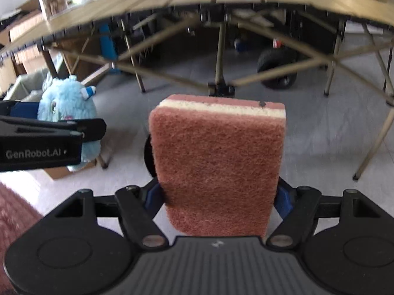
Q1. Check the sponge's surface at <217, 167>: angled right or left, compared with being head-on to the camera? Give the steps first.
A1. Normal (right, down, forward): x=-0.24, y=0.44, z=-0.86
Result: Left

